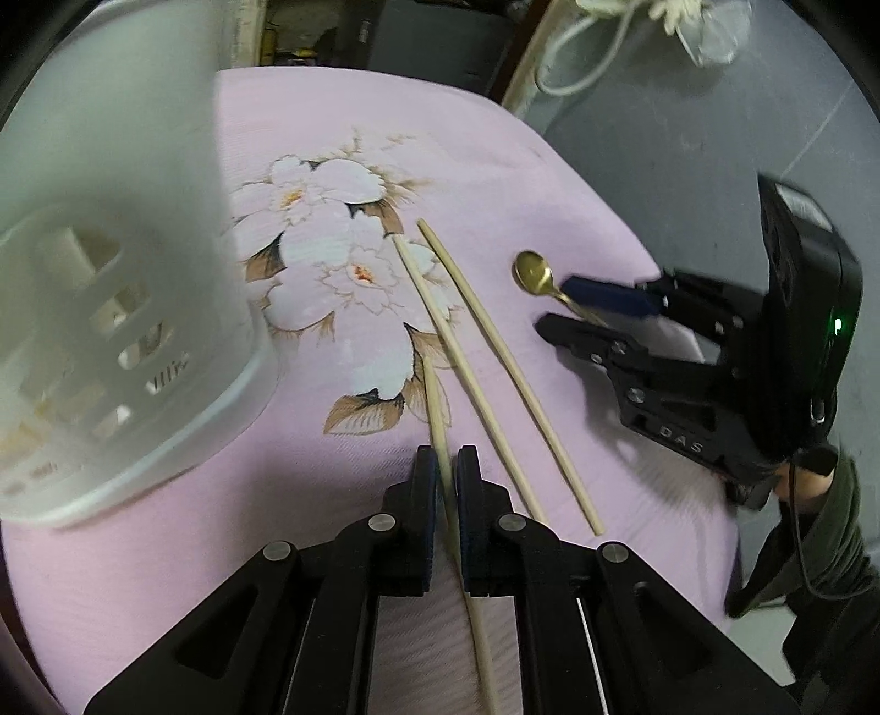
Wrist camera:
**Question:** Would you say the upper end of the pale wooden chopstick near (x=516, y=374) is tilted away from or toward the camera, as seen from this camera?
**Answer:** away

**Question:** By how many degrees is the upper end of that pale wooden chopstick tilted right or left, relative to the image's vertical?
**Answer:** left by 30 degrees

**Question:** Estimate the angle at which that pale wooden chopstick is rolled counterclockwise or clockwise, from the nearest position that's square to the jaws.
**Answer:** counterclockwise by 31 degrees

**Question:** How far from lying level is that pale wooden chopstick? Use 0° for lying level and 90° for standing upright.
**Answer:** 2 degrees

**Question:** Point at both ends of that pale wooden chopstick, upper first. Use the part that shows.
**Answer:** (x=419, y=219) and (x=601, y=534)

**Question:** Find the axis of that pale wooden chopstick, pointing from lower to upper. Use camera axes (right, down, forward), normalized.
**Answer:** [-0.44, -0.83, 0.34]

